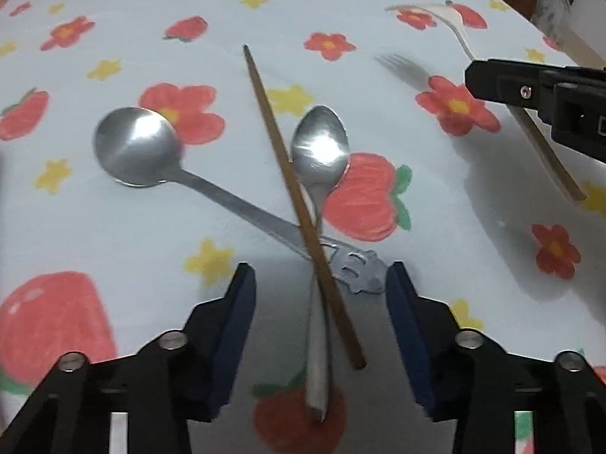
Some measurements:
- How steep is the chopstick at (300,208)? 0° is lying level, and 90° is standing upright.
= 1 degree
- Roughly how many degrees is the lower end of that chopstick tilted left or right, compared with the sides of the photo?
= 20 degrees right
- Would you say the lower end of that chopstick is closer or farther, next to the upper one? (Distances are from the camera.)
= closer
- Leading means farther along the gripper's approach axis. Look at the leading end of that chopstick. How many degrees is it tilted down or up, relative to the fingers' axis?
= 41 degrees up
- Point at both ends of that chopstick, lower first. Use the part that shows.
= (360,369) and (244,45)
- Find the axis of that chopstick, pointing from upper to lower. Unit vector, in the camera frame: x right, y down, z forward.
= x=0.30, y=0.85, z=-0.44
